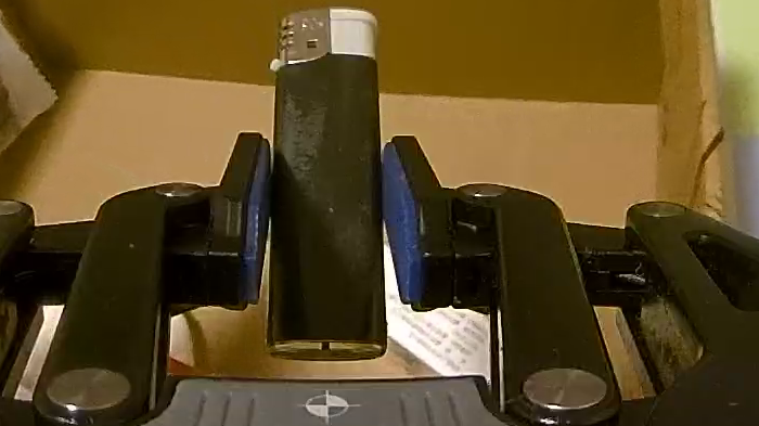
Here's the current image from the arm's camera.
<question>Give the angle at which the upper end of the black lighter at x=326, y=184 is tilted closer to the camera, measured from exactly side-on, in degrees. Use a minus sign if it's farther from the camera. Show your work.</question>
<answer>Ends: upper x=327, y=8; lower x=326, y=358
Axis, lower to upper (right, down, forward): (-0.04, -0.89, 0.46)
Result: -31</answer>
